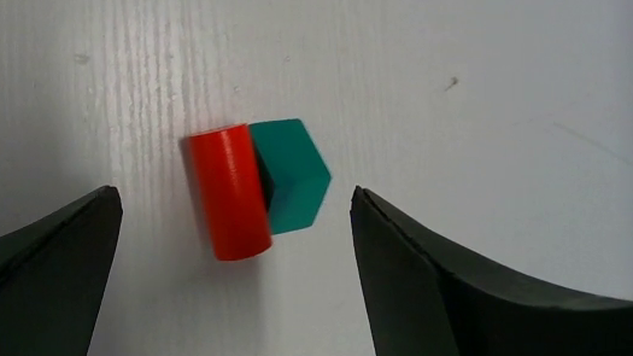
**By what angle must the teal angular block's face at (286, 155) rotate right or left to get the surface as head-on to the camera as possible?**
Turn it left by 13 degrees.

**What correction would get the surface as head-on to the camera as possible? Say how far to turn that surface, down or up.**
Turn it down by 41 degrees.

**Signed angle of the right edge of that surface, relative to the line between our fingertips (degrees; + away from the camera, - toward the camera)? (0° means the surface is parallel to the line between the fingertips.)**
7

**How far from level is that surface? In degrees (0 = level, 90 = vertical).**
43 degrees.

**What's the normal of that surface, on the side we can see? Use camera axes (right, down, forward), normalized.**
(0.22, -0.61, -0.76)

